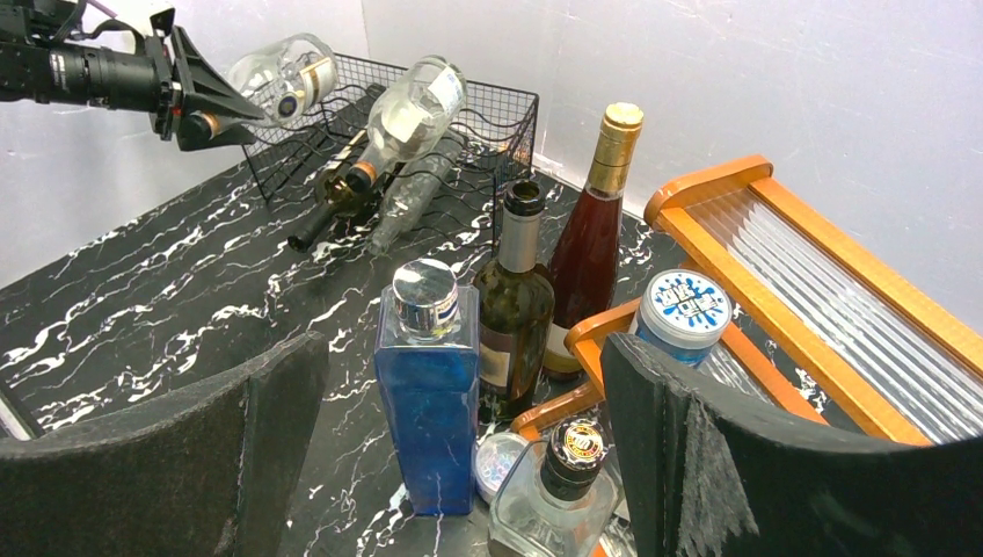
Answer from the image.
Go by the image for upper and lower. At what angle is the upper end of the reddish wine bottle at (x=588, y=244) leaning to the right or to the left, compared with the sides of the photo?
16 degrees right.
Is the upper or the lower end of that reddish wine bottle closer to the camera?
Upper.
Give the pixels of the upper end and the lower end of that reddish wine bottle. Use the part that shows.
(x=629, y=103) and (x=550, y=377)
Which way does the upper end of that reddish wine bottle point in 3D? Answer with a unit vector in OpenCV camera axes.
[0.10, -0.74, -0.66]
